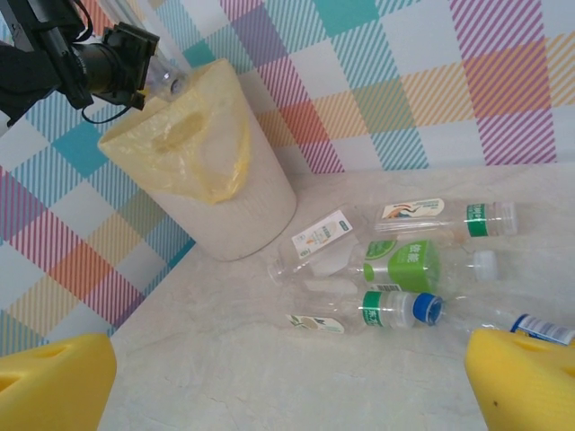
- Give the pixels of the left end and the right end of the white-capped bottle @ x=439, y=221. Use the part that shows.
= x=373, y=221 and x=516, y=221
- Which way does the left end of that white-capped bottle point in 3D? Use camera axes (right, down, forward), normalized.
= x=-0.88, y=0.01, z=0.47
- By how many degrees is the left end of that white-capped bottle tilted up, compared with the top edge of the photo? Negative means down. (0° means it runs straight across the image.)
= 0
